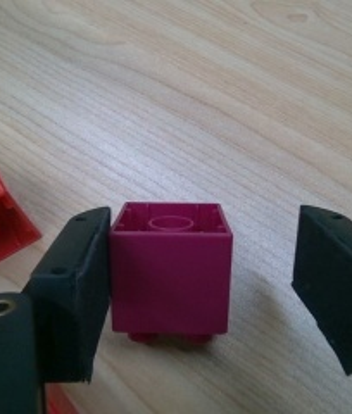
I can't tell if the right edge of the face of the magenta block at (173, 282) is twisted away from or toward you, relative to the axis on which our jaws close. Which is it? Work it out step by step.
Normal (right, down, forward): (-0.13, 0.19, -0.97)
Line between the fingertips: (1.00, 0.01, 0.02)
Result: toward

